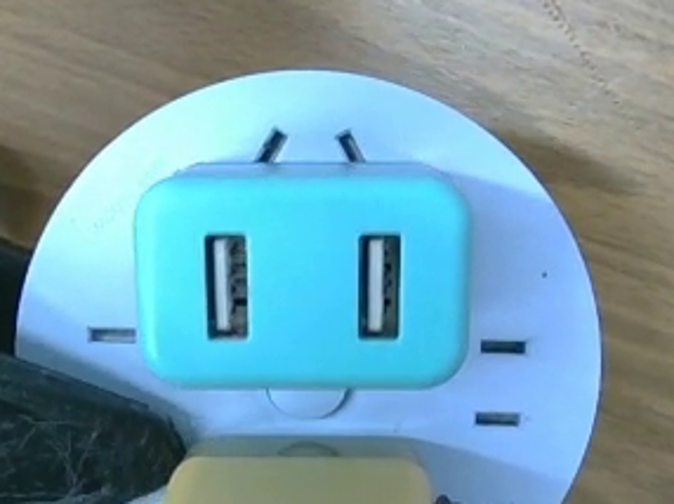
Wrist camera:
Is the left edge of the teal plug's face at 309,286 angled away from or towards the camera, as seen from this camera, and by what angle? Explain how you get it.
Normal (right, down, forward): x=-0.05, y=0.10, z=-0.99
Result: Away by 4°
